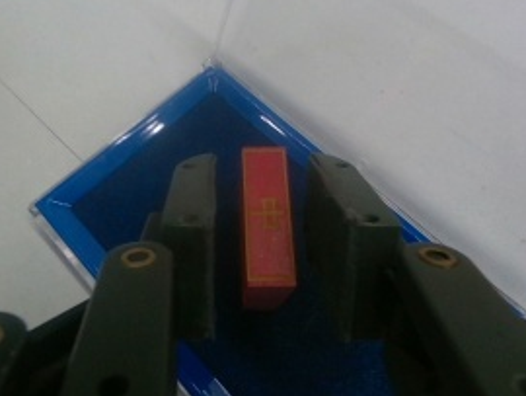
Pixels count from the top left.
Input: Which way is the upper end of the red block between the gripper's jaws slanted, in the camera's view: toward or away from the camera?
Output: away
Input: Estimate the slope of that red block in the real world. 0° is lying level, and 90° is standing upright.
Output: 4°
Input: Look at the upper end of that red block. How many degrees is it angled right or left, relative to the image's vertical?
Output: 3° left
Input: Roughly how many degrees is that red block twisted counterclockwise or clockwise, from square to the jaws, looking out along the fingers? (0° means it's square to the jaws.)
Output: 1° counterclockwise
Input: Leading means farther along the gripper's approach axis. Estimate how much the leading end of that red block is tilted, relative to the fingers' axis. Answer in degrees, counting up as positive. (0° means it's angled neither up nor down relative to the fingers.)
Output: 51
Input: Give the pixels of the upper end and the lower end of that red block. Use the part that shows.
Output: (x=264, y=146) and (x=272, y=311)
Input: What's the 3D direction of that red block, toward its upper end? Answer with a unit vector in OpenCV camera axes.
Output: (-0.04, -0.95, 0.31)
